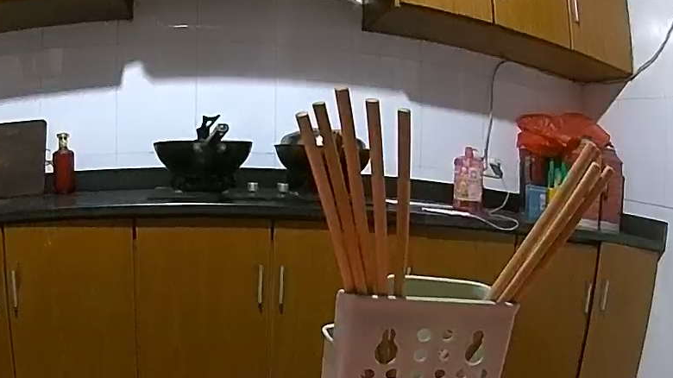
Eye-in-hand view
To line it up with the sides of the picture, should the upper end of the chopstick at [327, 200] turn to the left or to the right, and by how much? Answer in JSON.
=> {"turn": "right", "degrees": 16}
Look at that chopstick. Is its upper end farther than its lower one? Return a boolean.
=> False
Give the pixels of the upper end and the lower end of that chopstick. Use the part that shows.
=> [300, 112] and [350, 289]
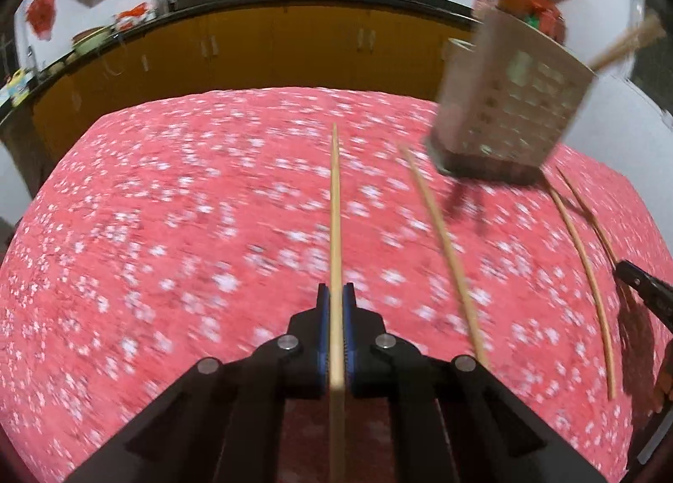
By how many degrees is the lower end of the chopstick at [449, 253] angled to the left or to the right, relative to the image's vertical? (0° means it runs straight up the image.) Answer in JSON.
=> {"direction": "right", "degrees": 20}
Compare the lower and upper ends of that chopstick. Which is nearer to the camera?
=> Lower
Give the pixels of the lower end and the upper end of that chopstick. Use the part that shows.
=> [484, 369] and [400, 141]
